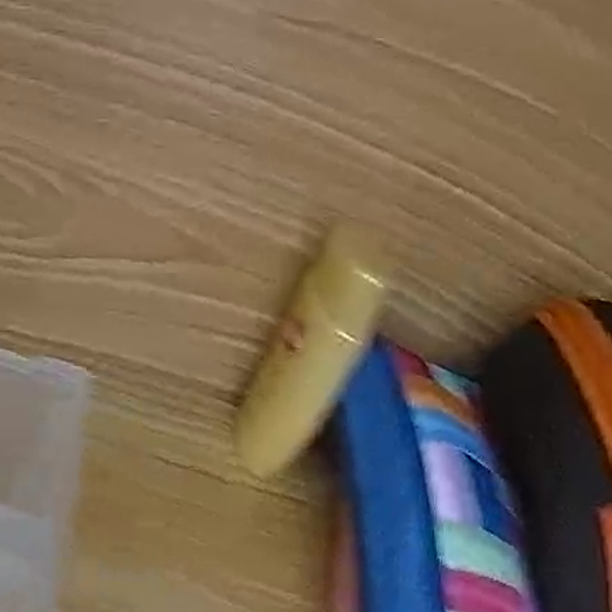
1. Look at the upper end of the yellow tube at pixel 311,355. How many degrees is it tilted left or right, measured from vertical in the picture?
right by 26°
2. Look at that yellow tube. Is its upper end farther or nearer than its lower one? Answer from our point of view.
nearer
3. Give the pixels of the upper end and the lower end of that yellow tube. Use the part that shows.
366,232 and 248,475
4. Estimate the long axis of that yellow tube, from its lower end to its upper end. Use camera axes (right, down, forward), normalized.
[0.41, -0.81, -0.42]
